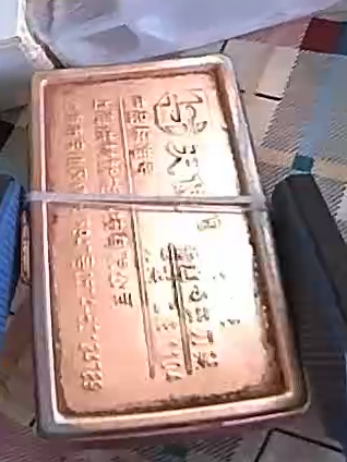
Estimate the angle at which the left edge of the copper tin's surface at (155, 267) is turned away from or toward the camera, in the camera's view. 5 degrees away from the camera
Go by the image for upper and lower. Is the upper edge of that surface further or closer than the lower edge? further
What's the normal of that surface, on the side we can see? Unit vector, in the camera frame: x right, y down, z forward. x=-0.06, y=-0.41, z=-0.91
